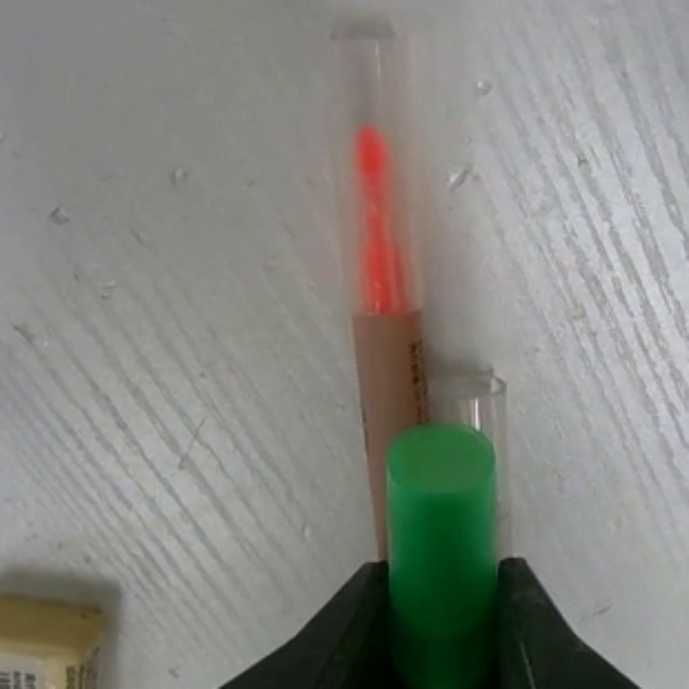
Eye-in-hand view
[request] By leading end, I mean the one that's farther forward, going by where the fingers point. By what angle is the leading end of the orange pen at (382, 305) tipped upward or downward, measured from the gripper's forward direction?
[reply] Up by 60 degrees.
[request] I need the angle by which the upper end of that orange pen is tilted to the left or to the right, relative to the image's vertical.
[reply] Left by 2 degrees.
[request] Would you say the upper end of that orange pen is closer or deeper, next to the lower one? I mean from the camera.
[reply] Closer.
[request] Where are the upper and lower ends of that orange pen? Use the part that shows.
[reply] (374, 29) and (390, 556)
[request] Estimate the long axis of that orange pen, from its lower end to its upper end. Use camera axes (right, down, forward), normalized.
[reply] (-0.04, -0.98, -0.21)
